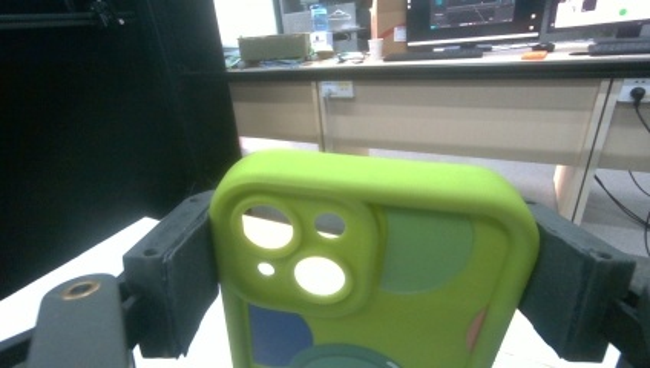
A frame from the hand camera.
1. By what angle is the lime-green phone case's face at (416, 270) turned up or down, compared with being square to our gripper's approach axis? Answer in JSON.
{"direction": "down", "degrees": 2}
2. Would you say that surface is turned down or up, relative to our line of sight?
down
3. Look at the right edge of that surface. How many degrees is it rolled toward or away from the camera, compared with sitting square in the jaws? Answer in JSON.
{"direction": "toward", "degrees": 7}
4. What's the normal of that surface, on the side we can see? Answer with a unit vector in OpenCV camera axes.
x=-0.12, y=0.34, z=-0.93
